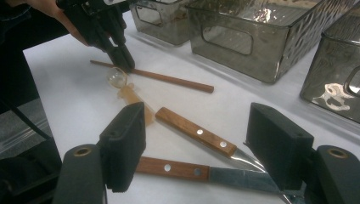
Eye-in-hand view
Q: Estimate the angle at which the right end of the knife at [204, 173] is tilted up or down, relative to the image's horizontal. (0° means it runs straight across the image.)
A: Down by 8°.
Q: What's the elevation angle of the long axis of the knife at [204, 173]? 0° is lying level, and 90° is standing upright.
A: 2°.
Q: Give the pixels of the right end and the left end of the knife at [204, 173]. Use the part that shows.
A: [280, 183] and [137, 164]
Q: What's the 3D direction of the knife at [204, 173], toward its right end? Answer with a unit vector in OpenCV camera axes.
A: x=0.98, y=0.06, z=-0.21
